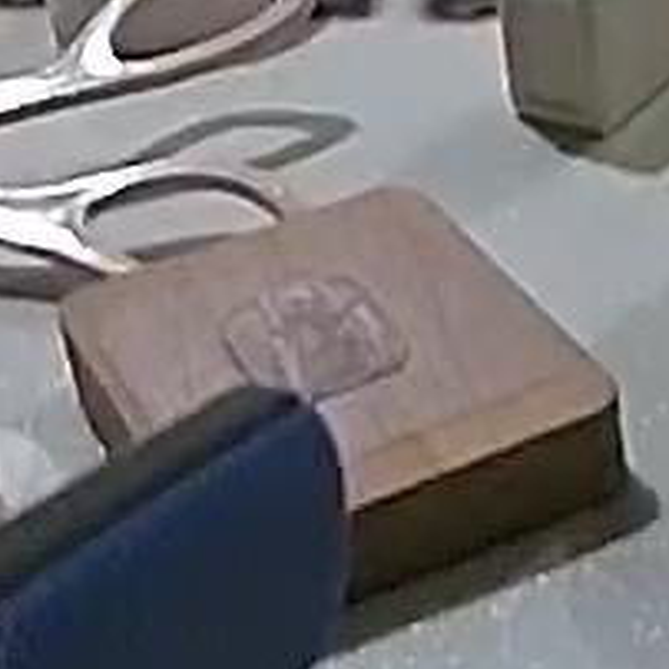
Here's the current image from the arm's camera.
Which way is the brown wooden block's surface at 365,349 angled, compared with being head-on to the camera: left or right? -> left
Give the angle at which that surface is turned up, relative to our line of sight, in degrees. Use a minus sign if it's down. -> 56
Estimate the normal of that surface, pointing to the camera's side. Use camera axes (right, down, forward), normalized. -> [-0.16, -0.82, -0.55]
